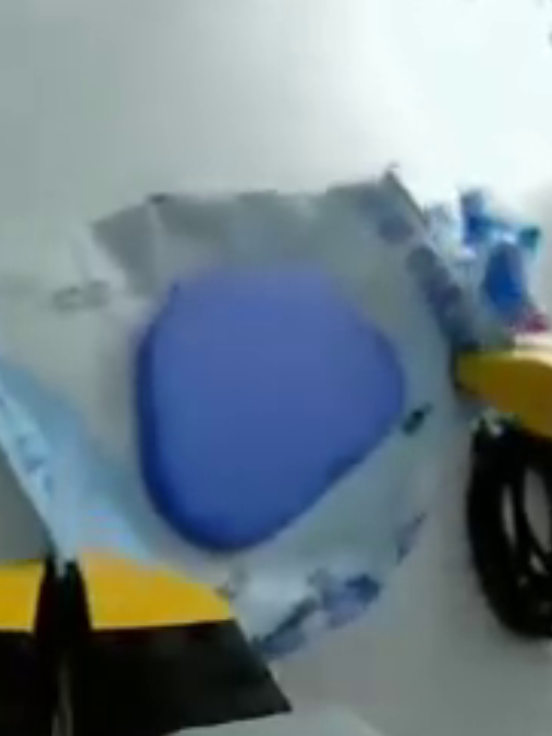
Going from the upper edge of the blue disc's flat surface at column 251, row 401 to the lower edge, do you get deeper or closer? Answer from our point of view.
closer
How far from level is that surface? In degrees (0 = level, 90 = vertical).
5 degrees
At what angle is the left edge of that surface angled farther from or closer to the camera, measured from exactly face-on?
closer to the camera by 42 degrees
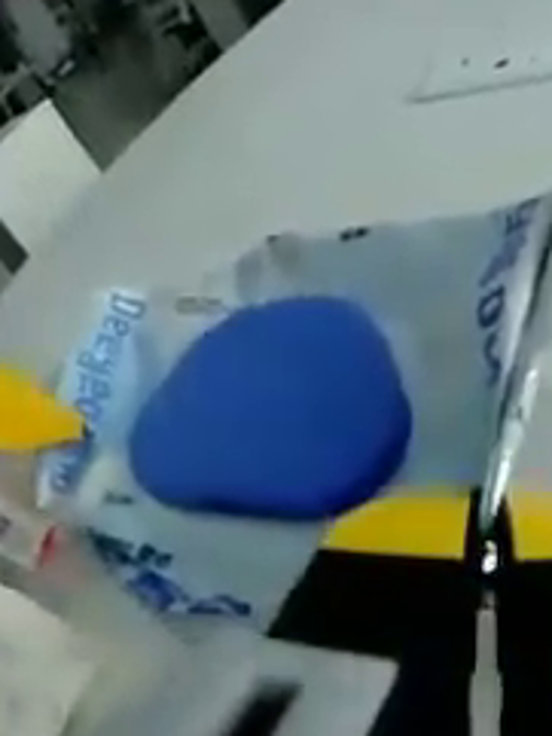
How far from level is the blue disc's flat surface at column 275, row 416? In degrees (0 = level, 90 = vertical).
8 degrees
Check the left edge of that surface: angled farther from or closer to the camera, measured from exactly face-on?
farther from the camera
